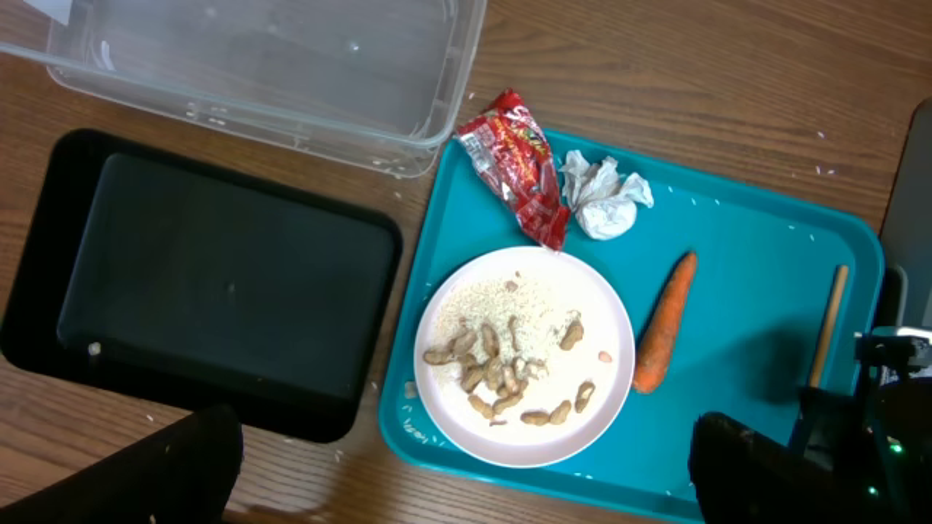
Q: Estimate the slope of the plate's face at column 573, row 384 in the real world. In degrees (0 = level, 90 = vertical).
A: 1°
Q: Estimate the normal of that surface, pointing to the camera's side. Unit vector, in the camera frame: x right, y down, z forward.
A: (0.06, 0.03, -1.00)
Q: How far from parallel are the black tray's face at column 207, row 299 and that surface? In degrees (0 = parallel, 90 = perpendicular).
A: 1°
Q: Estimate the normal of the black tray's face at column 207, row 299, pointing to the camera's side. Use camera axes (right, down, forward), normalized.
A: (0.07, 0.01, -1.00)
